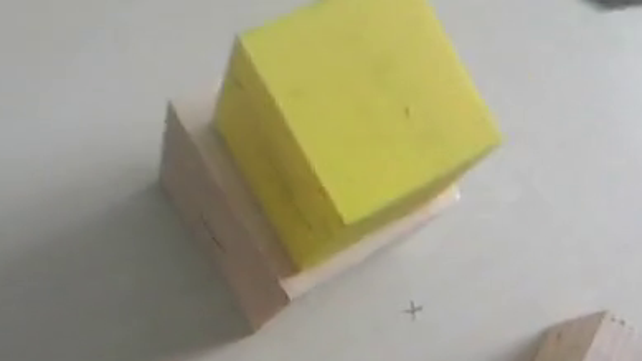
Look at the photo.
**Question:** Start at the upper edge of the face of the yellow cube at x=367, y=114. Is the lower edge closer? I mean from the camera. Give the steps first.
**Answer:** Normal (right, down, forward): x=0.24, y=-0.32, z=-0.92
Result: yes

